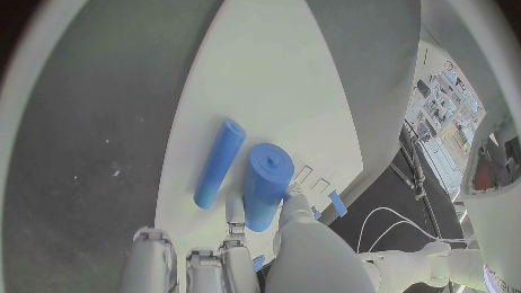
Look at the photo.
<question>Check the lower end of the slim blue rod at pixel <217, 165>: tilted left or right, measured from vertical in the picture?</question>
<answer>left</answer>
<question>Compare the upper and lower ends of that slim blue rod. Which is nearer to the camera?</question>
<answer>upper</answer>
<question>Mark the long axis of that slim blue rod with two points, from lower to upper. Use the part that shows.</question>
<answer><199, 207> and <237, 124></answer>
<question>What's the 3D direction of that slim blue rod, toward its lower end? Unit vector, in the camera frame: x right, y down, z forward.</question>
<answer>(-0.58, 0.76, 0.29)</answer>
